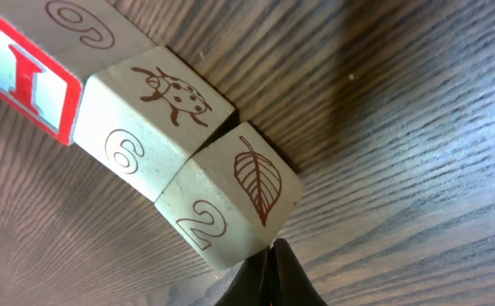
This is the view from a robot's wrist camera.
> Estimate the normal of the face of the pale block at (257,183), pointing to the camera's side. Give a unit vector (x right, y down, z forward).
[0.55, -0.41, -0.72]
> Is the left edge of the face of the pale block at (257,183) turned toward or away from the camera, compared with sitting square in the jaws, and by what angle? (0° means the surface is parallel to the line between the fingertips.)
38° toward
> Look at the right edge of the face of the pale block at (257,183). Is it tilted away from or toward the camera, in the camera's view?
away
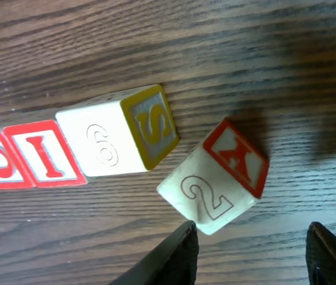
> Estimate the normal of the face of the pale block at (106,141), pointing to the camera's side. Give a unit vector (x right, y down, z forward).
[-0.45, 0.39, -0.80]
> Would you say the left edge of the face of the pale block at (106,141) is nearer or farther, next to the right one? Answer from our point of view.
farther
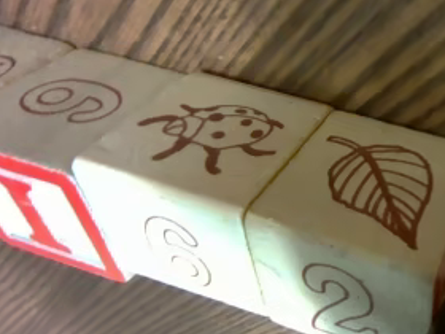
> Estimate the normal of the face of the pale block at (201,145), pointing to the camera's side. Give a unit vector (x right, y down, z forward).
[-0.26, -0.66, -0.70]
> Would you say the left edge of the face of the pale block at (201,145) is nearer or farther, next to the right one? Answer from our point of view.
farther
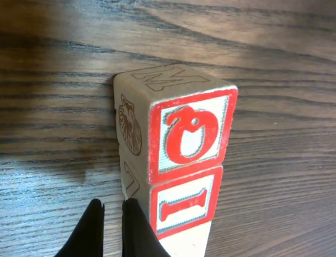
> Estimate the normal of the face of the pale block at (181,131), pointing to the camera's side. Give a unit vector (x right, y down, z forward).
[0.49, 0.43, -0.76]
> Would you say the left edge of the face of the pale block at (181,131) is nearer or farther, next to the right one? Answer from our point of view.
nearer
